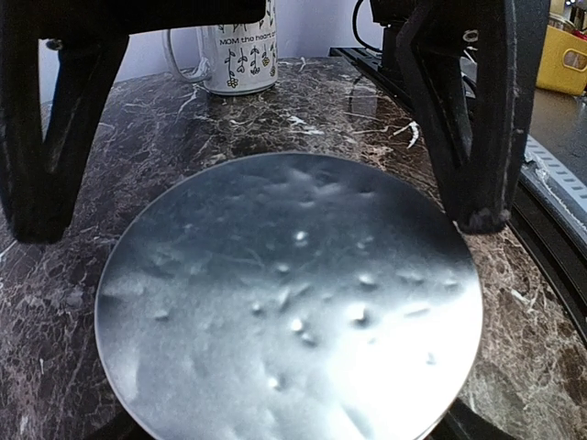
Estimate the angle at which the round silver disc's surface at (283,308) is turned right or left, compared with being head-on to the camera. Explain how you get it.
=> Normal (right, down, forward): (-0.03, -0.69, -0.73)
Result: left by 3 deg
